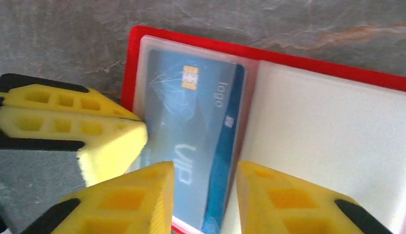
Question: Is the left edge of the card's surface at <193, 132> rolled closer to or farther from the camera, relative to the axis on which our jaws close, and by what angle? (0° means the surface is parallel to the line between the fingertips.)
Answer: 28 degrees farther from the camera

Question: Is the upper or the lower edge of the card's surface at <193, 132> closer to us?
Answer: the upper edge

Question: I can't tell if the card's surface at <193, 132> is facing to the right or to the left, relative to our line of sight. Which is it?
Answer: to the left

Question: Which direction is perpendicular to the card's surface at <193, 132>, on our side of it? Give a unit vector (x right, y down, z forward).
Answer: (-0.48, 0.19, -0.86)

